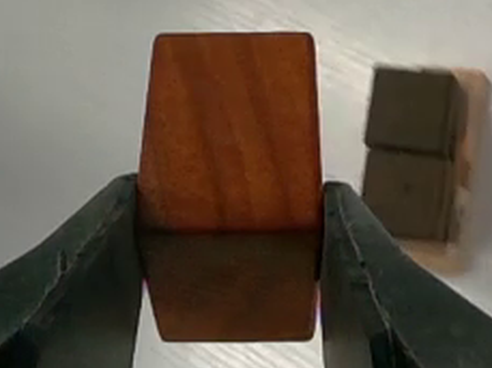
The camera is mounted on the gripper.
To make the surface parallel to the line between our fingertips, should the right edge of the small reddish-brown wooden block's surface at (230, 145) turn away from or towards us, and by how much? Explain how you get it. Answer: Normal (right, down, forward): [0.00, -0.48, -0.88]
Line between the fingertips: [1.00, 0.00, -0.03]
Result: Turn it 1 degree towards us.
